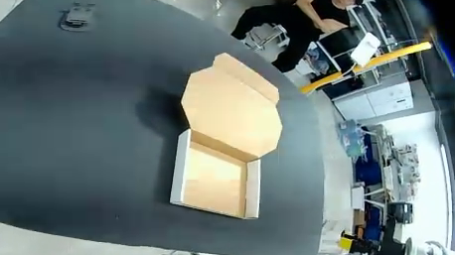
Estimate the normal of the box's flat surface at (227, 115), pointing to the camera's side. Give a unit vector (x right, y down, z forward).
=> (0.55, 0.09, -0.83)
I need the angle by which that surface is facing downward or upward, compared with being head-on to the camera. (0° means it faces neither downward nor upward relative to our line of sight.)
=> 2 degrees downward
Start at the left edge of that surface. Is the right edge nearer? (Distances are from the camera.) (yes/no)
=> no
